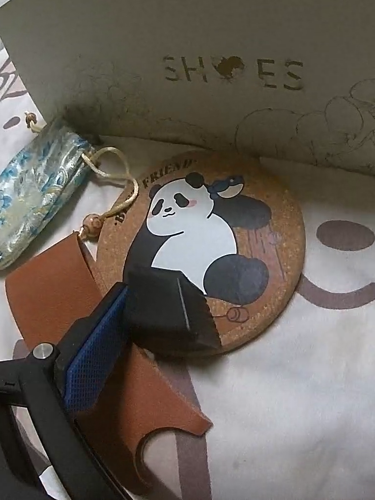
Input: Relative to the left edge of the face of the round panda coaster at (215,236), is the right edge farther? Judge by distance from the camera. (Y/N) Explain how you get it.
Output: Normal (right, down, forward): x=-0.31, y=-0.44, z=-0.84
Result: N
